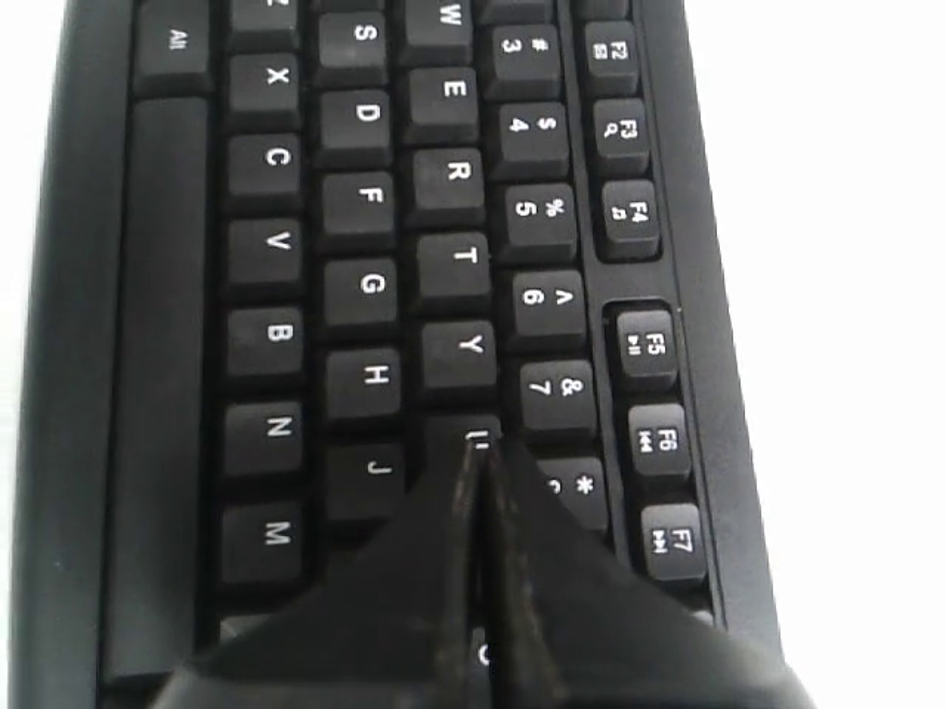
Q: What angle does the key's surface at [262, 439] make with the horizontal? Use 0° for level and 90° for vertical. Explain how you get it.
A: Normal (right, down, forward): (0.05, -0.19, -0.98)
Up: (0.05, -0.20, -0.98)
Result: 0 degrees
